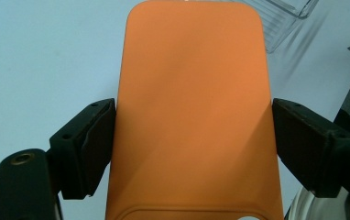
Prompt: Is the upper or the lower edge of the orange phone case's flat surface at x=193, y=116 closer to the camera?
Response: lower

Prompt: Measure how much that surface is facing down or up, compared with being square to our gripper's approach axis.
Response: up by 34 degrees

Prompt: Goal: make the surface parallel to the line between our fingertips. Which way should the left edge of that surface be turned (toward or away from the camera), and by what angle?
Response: turn it away from the camera by 1 degree

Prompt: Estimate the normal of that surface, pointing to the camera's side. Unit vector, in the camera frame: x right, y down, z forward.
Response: (-0.01, -0.28, -0.96)

